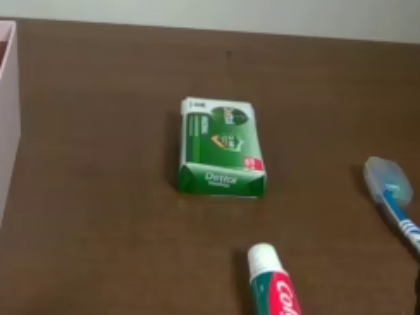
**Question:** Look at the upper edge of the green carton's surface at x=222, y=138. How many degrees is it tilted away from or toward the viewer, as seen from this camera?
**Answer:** 54° away from the viewer

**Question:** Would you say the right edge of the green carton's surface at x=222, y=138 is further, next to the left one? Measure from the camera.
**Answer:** yes

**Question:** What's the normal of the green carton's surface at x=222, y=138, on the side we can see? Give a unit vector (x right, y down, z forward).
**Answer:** x=0.12, y=-0.78, z=-0.62

